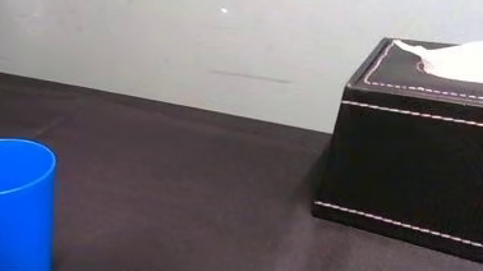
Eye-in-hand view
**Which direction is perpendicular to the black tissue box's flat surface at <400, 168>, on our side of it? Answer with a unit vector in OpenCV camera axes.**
x=-0.36, y=0.35, z=-0.87

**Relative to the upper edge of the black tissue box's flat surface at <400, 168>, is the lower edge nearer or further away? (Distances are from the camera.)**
Further away

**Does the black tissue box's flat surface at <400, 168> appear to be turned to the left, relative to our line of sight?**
Yep

